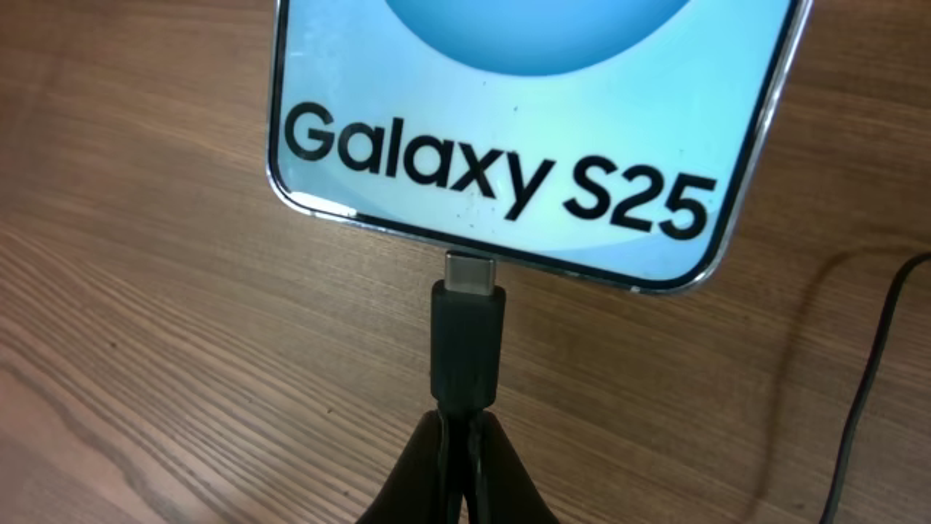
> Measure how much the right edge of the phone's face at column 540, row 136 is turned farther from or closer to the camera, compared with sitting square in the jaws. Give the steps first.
Normal (right, down, forward): (-0.19, 0.17, -0.97)
Line between the fingertips: (1.00, 0.01, 0.00)
Result: Closer to the camera by 11 deg.
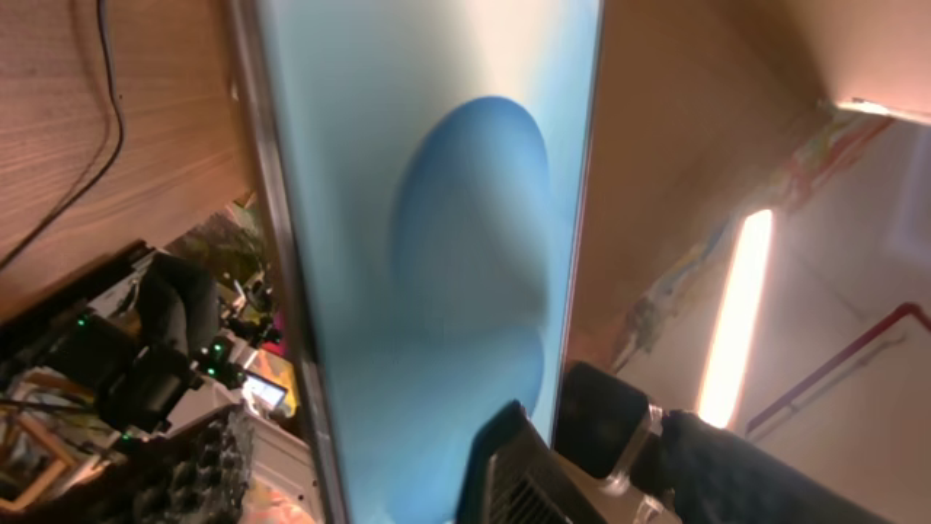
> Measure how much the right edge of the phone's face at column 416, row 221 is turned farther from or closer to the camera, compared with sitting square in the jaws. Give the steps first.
Normal (right, down, forward): (0.71, 0.31, -0.63)
Line between the fingertips: (1.00, 0.01, 0.00)
Result: Farther from the camera by 46 deg.
